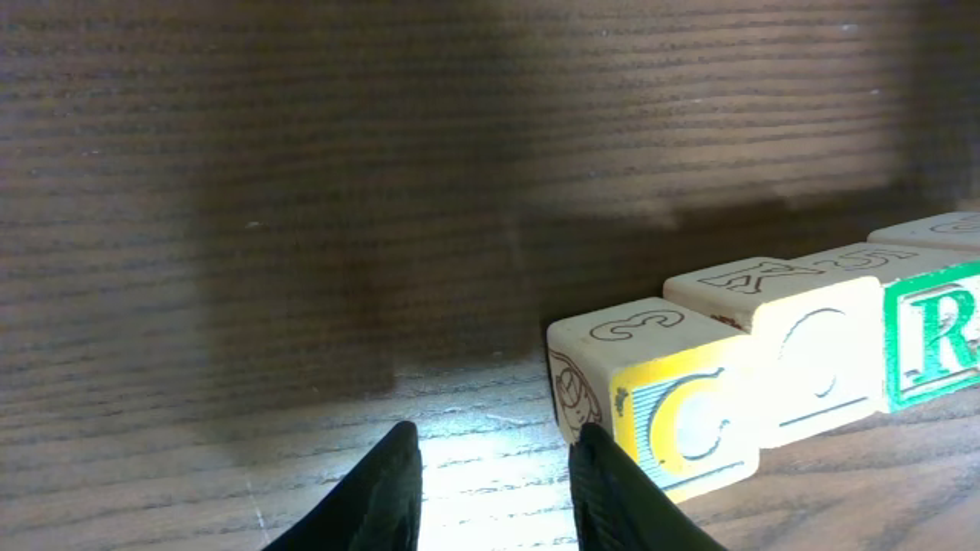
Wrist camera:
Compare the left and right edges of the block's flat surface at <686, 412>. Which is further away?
Right
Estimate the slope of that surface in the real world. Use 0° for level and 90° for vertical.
5°
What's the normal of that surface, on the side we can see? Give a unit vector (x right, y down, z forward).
(0.22, 0.06, -0.97)
